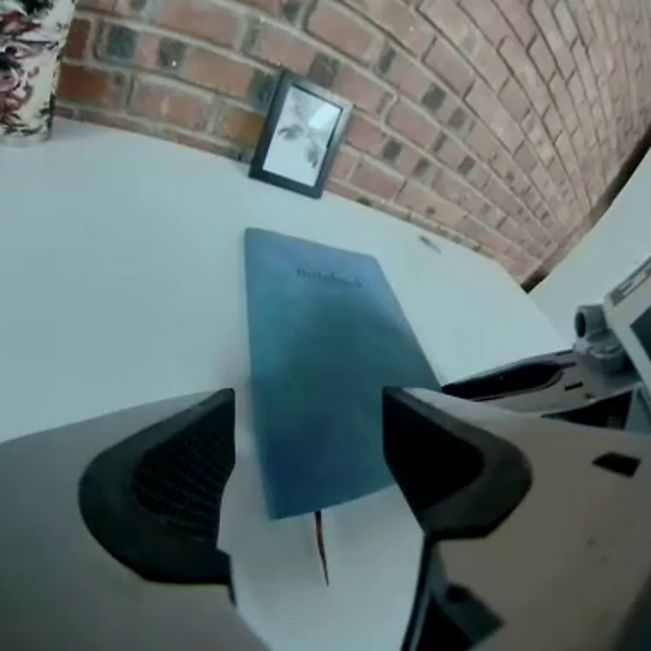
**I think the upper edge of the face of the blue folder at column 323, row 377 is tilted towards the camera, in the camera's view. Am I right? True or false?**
false

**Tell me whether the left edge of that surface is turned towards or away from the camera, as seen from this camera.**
towards

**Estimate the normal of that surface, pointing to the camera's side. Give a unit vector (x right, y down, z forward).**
(0.45, -0.55, -0.70)

